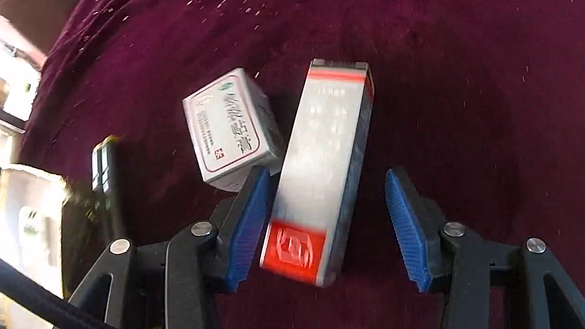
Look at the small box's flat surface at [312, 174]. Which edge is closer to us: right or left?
the right edge
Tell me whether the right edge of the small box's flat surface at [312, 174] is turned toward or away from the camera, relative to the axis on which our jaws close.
toward the camera
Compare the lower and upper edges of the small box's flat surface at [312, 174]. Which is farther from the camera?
the upper edge
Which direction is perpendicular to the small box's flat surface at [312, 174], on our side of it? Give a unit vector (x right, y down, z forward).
x=-0.31, y=-0.20, z=-0.93
